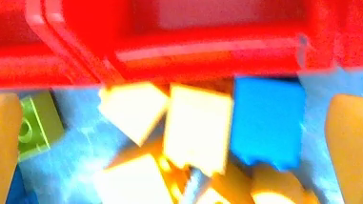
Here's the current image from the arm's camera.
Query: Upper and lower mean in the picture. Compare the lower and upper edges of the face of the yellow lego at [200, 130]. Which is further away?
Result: lower
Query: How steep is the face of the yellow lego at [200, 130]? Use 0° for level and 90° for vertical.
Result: 1°
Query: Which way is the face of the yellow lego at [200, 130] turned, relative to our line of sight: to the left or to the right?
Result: left
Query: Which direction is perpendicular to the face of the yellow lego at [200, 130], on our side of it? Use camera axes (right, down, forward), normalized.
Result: [-0.23, 0.27, -0.94]
